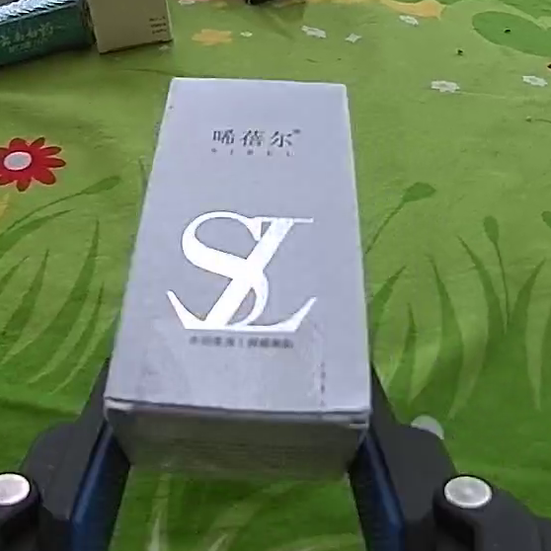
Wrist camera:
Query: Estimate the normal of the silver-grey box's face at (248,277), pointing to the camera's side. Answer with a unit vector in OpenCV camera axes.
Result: (0.02, -0.56, -0.83)
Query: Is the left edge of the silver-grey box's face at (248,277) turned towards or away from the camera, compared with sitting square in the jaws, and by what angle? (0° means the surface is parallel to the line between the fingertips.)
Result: 2° away.
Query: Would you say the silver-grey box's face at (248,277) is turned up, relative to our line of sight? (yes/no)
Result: Yes.
